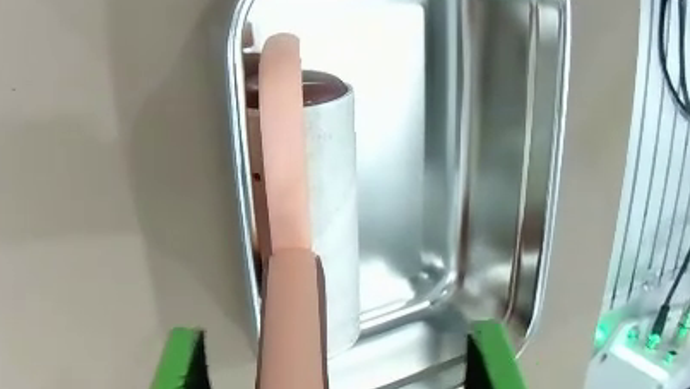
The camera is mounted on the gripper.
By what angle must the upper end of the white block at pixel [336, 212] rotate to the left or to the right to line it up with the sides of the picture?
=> turn it right by 5°
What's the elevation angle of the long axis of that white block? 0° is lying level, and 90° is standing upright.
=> 0°
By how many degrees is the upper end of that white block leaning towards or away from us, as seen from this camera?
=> towards by 28°
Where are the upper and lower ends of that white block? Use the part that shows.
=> [324, 69] and [348, 356]
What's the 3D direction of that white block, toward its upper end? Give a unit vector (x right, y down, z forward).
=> [-0.07, -0.90, -0.42]
